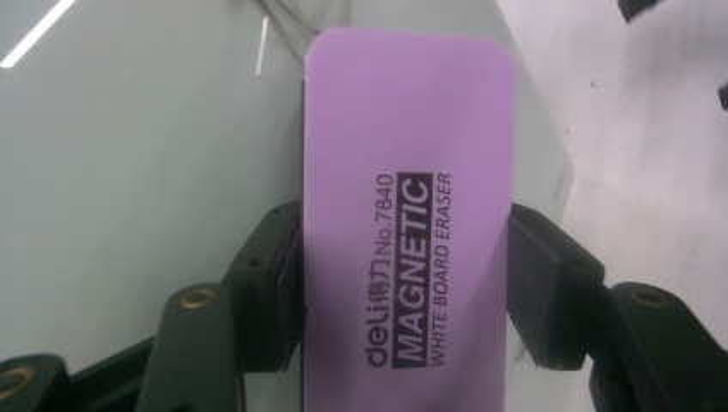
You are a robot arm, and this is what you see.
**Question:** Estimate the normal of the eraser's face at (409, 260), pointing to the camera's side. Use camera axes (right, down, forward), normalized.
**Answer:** x=0.12, y=0.00, z=-0.99

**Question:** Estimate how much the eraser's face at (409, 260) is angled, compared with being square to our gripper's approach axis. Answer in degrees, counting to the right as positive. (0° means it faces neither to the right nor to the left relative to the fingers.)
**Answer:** 7

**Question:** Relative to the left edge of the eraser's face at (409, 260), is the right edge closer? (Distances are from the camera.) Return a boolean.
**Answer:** False

